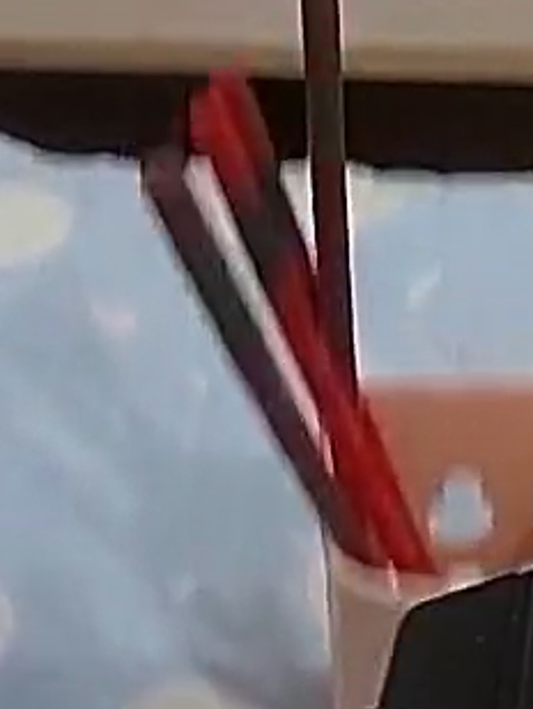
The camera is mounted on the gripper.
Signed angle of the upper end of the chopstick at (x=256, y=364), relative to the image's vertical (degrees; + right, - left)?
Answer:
-27
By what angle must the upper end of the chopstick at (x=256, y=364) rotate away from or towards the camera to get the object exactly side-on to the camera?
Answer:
Turn it away from the camera by 43 degrees
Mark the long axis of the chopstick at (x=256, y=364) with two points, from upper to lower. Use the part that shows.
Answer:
(x=152, y=151) and (x=366, y=573)
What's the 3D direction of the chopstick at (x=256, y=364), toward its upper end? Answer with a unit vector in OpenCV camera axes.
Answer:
[-0.33, -0.67, -0.67]
